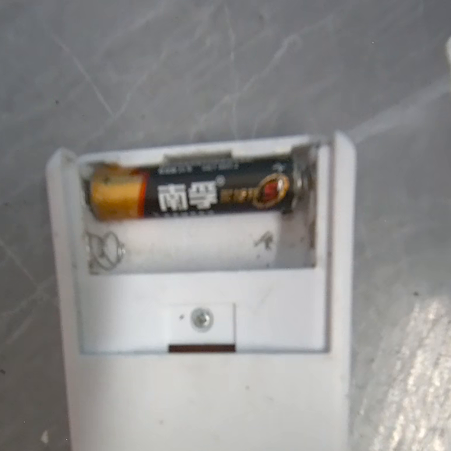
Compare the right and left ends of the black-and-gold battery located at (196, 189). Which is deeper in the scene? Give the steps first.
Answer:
Ends: right (305, 180); left (86, 197)
Axis, left to right (right, down, forward): (0.99, -0.05, -0.12)
Result: the left end
